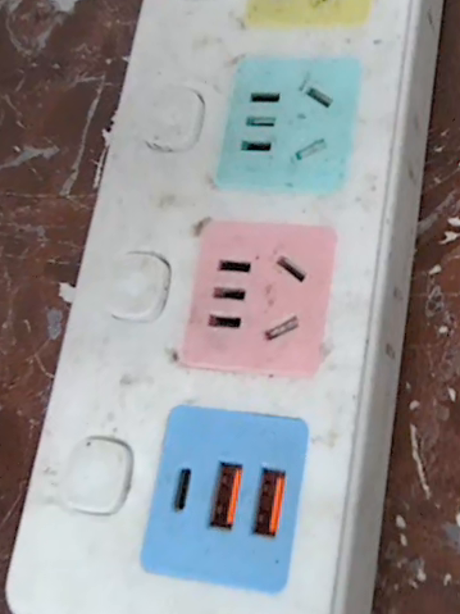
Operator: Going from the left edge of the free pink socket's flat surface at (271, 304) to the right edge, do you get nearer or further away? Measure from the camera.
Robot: Nearer
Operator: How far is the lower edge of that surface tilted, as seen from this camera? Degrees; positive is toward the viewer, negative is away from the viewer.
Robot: 17
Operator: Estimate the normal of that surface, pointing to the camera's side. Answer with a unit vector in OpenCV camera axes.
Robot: (-0.36, -0.28, -0.89)
